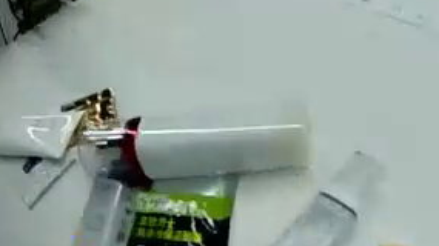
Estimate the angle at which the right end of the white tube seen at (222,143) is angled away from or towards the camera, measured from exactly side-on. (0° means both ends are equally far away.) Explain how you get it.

Ends: right (309,135); left (134,149)
Axis, left to right (right, down, forward): (0.99, -0.08, -0.10)
Result: Towards by 6°.

